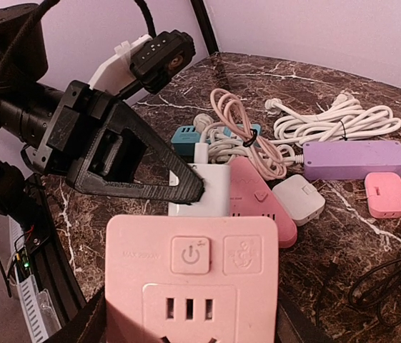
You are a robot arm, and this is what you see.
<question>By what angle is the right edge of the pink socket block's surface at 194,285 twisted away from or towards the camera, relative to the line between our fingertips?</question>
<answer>0°</answer>
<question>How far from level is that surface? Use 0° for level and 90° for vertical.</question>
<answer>35°</answer>
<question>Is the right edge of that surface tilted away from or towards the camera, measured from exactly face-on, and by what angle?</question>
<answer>1° away from the camera</answer>
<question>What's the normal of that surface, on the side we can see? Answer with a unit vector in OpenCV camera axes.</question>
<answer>[0.04, -0.26, -0.97]</answer>
